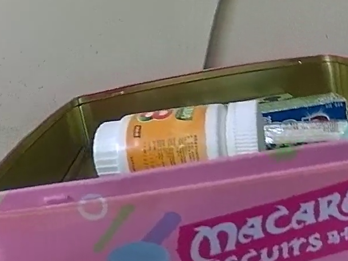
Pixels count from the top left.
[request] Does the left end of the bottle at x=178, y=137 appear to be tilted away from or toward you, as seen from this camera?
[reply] Away from me
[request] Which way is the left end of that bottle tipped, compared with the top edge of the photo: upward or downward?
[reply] Downward
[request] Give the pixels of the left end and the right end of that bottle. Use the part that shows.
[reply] x=92, y=152 and x=263, y=122
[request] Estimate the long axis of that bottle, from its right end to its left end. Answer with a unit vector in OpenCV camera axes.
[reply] [-0.95, 0.18, 0.27]
